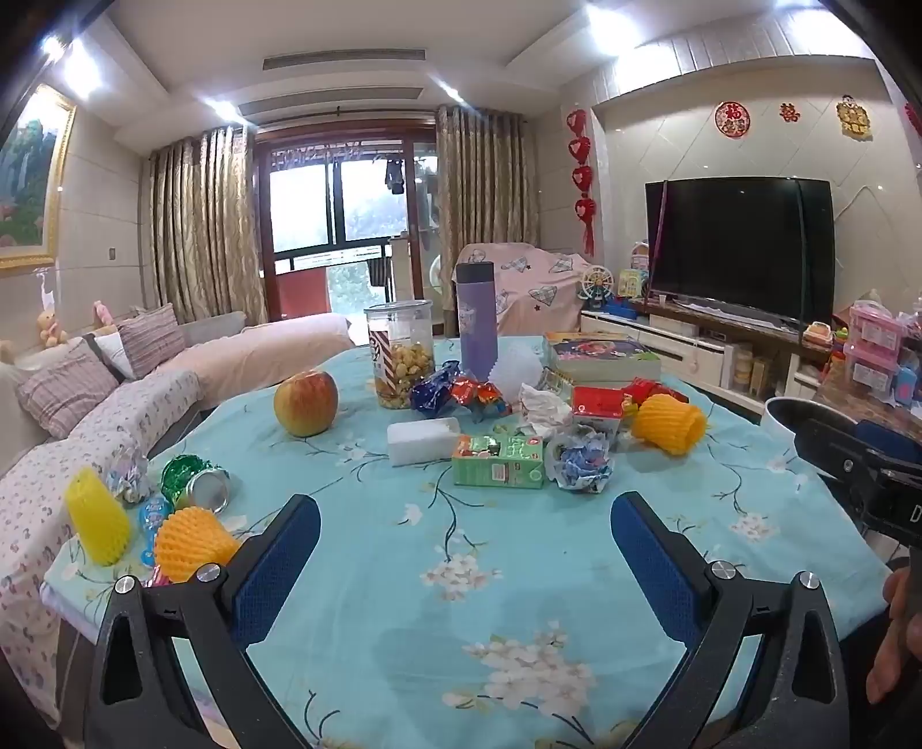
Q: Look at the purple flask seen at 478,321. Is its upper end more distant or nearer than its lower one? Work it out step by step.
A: Ends: upper 475,261; lower 480,381
Axis, lower to upper (right, down, forward): x=-0.05, y=-0.95, z=-0.30
Result: nearer
